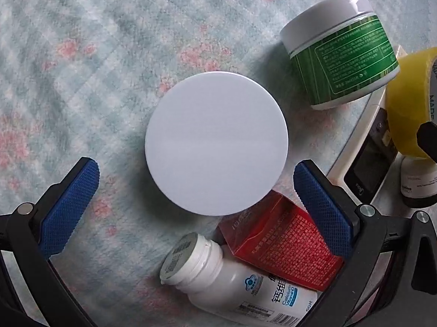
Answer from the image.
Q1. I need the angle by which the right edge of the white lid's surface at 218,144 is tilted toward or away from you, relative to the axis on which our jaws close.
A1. Away from me by 5°.

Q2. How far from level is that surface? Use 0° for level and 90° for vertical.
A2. 1°.

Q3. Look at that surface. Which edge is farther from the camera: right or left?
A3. The right edge.

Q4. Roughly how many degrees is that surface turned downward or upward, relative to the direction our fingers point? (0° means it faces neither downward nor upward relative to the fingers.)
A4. Upward by 22°.

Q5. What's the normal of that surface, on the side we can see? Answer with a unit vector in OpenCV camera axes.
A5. (0.19, 0.17, -0.97)

